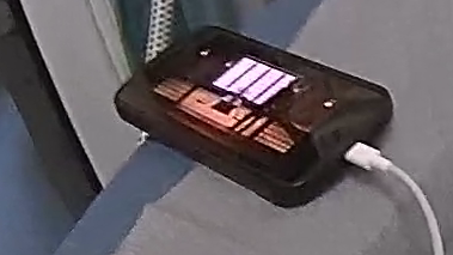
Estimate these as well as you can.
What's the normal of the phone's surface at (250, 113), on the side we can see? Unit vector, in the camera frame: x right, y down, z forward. x=-0.30, y=-0.77, z=-0.56
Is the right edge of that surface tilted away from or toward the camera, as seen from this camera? toward the camera
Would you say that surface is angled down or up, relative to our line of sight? up
